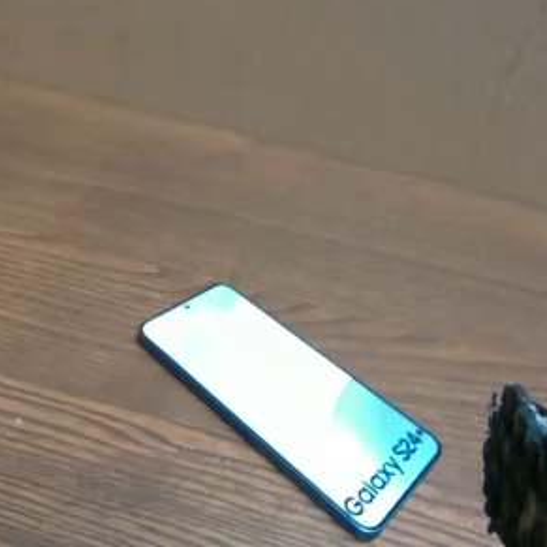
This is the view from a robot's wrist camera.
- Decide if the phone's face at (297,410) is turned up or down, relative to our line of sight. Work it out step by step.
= Normal (right, down, forward): [0.22, -0.78, -0.58]
Result: Up
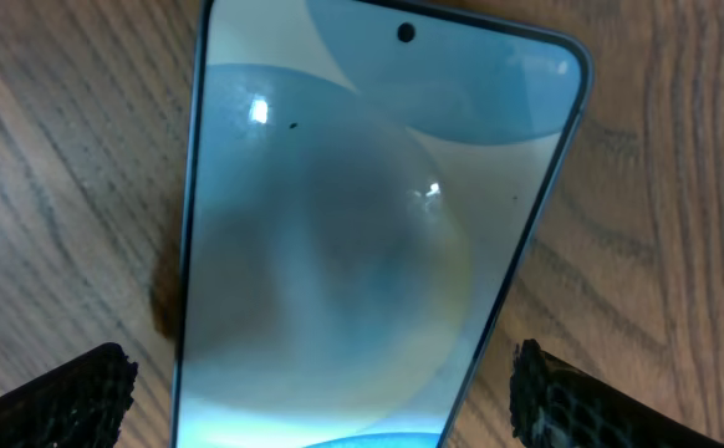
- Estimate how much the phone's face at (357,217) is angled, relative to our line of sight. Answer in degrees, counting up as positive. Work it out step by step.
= Normal (right, down, forward): [0.13, 0.33, -0.93]
Result: -19
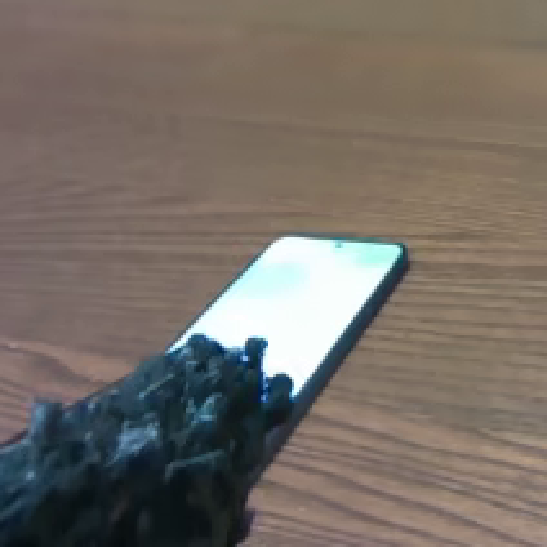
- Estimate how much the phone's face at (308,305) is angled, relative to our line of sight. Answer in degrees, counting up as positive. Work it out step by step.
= Normal (right, down, forward): [-0.26, -0.80, -0.54]
Result: 53
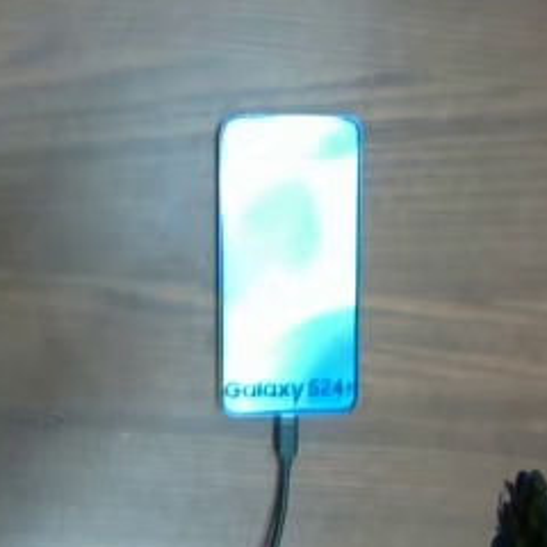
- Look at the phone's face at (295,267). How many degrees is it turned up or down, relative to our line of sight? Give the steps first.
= Normal (right, down, forward): [0.22, 0.07, -0.97]
Result: 4° down
